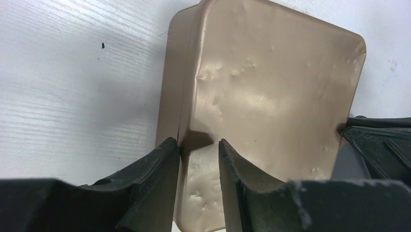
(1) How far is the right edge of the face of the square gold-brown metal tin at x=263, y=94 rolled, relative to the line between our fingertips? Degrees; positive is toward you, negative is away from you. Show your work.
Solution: Normal (right, down, forward): (0.43, 0.22, -0.88)
Line between the fingertips: (1.00, 0.01, -0.01)
Result: -26
